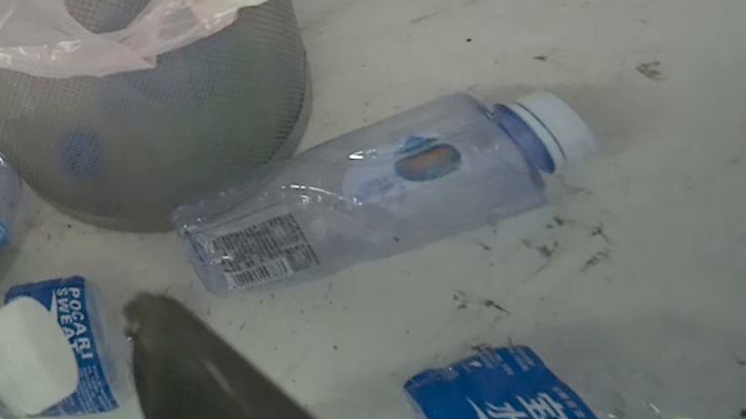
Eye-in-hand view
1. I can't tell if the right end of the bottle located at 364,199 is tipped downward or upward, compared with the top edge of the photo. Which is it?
Upward
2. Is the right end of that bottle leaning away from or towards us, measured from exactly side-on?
Away from us
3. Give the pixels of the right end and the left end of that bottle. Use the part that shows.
581,119 and 192,262
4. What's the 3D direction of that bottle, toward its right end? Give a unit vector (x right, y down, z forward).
x=0.87, y=-0.46, z=0.18
